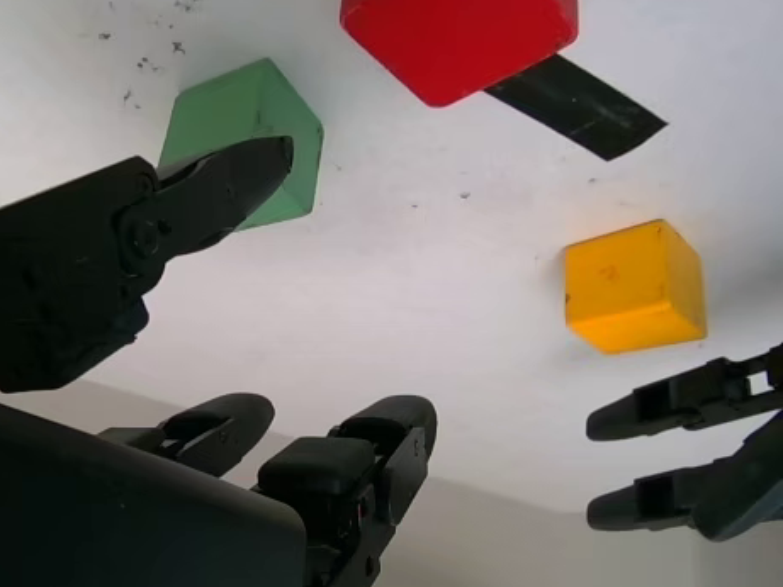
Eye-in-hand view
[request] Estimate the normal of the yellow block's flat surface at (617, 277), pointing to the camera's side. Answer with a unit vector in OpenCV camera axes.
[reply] x=-0.71, y=-0.34, z=-0.61
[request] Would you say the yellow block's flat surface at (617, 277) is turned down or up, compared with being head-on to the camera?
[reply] Up
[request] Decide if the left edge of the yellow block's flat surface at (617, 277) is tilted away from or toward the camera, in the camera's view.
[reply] Away
